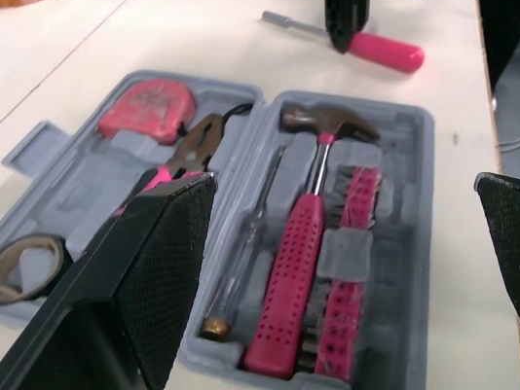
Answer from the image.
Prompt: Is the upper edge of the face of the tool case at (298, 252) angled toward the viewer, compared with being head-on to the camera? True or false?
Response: False

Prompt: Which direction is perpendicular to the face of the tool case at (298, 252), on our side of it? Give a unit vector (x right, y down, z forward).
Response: [-0.18, -0.56, -0.81]

